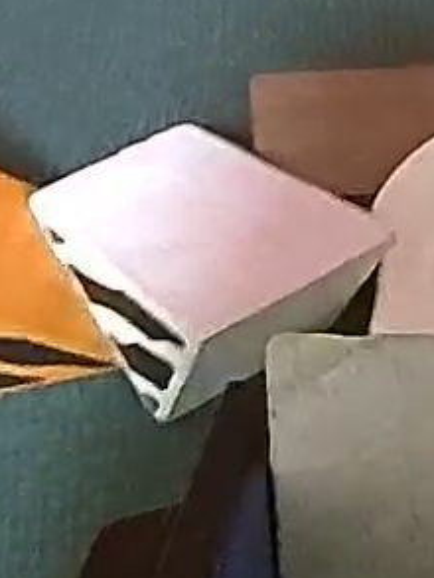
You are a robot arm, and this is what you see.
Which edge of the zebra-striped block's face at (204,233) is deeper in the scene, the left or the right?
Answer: left
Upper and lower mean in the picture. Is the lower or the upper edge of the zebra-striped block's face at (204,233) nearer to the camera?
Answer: lower
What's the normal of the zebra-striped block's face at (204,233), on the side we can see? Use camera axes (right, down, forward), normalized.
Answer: x=-0.28, y=-0.78, z=-0.56
